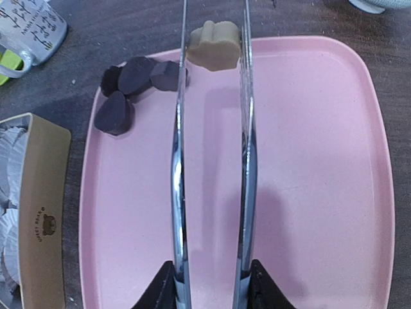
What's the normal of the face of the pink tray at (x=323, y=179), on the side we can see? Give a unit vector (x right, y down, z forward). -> (-0.26, -0.23, -0.94)
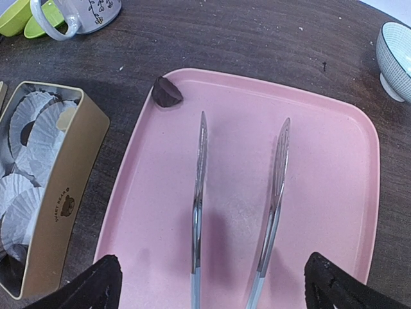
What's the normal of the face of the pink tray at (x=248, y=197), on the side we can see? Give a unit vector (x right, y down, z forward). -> (-0.07, -0.31, -0.95)
